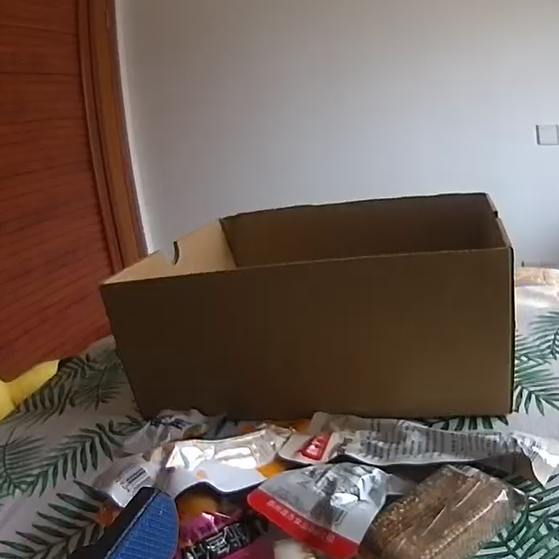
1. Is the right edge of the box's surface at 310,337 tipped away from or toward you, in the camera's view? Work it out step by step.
Normal (right, down, forward): (-0.30, 0.35, -0.89)
Result: Toward me.
